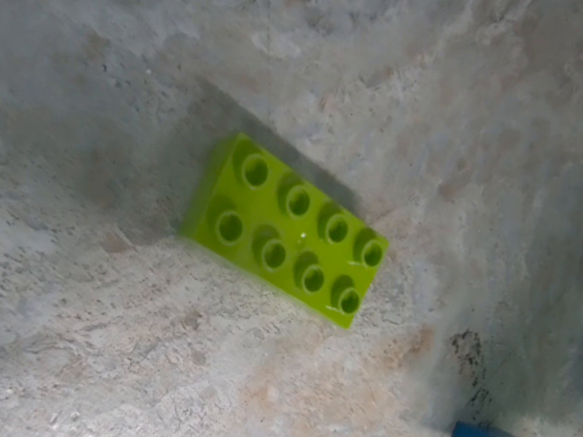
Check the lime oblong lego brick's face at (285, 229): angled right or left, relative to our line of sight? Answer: right
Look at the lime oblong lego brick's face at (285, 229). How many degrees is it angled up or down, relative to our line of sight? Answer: 2° down
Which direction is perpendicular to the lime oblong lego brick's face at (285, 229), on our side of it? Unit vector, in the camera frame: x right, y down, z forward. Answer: x=0.48, y=0.02, z=-0.88
